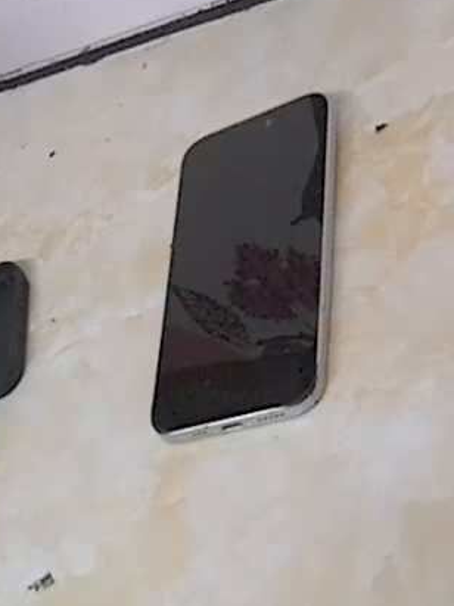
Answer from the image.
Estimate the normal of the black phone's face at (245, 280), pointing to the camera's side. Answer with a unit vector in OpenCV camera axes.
[-0.45, -0.59, -0.67]

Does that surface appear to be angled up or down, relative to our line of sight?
Up.

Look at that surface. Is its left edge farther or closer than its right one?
Farther.

